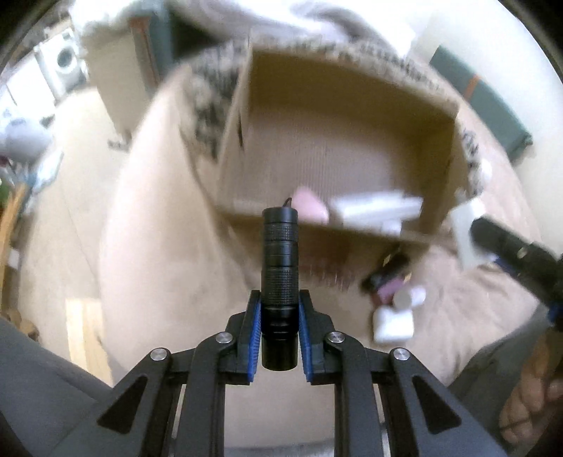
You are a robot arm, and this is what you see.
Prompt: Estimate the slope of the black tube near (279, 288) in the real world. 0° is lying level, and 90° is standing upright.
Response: 13 deg.

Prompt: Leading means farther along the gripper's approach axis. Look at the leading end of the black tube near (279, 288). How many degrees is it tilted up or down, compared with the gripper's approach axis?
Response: Up by 65 deg.

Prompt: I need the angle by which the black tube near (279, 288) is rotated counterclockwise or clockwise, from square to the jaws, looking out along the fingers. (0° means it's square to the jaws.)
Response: 0 deg.

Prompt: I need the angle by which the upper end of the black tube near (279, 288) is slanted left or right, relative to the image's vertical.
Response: 0 deg.

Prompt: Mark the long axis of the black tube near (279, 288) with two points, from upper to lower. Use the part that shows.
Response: (279, 206) and (279, 370)

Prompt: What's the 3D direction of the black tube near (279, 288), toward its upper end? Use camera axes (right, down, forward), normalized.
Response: x=0.00, y=-0.98, z=0.21

